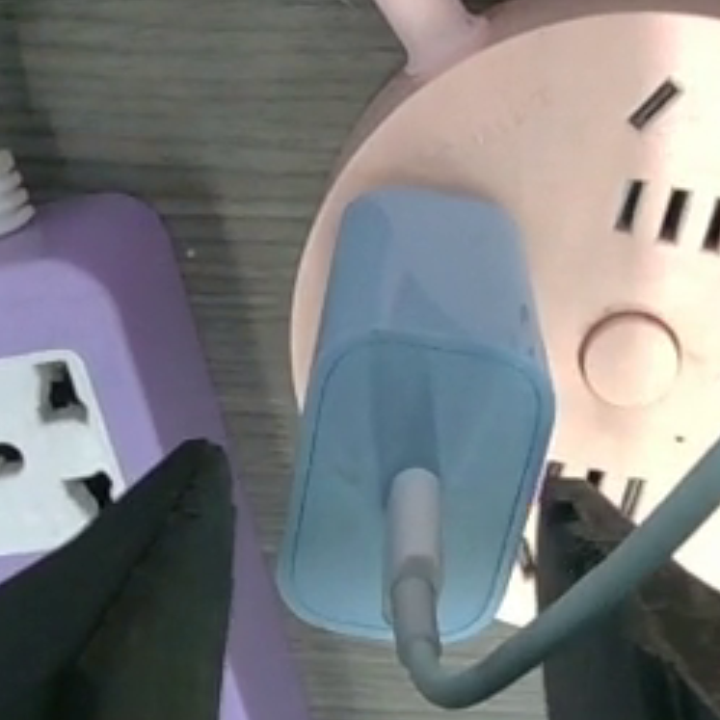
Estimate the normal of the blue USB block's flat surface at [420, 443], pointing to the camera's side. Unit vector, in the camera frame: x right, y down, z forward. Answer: [-0.07, 0.31, -0.95]
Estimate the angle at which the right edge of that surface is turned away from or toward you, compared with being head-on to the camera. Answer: 1 degree toward.
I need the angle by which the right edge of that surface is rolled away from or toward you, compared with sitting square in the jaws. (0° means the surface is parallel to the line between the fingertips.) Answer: 2 degrees toward.
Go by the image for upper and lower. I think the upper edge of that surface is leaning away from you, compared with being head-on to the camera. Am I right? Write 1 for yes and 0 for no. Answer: 0
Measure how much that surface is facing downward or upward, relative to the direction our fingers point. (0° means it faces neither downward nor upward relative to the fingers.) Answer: 32 degrees up.
